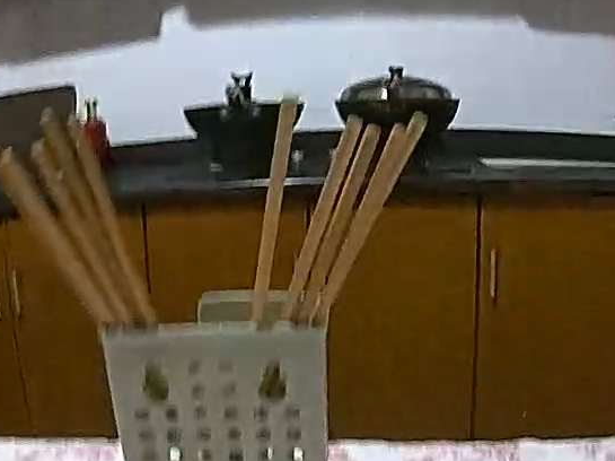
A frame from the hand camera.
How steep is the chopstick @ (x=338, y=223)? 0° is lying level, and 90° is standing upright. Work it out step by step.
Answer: Ends: upper (x=376, y=124); lower (x=300, y=322)
Axis, lower to upper (right, down, forward): x=0.28, y=-0.82, z=-0.50
Up: x=-0.02, y=-0.99, z=-0.16
Result: 61 degrees.
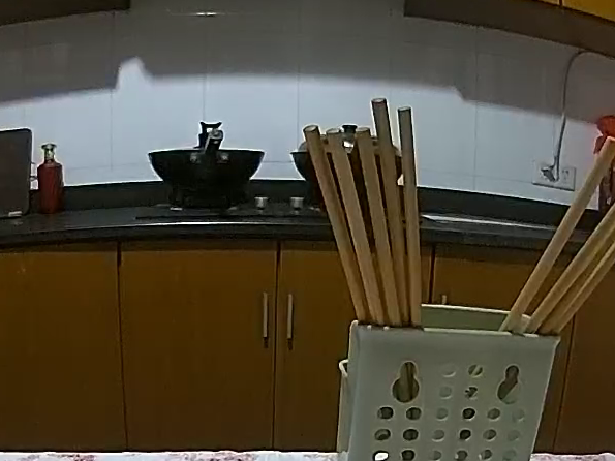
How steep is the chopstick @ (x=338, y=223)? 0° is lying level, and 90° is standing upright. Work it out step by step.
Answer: Ends: upper (x=310, y=125); lower (x=364, y=322)
Axis, lower to upper (right, down, forward): x=-0.25, y=-0.85, z=-0.46
Up: x=0.04, y=-1.00, z=-0.06
Result: 60 degrees.
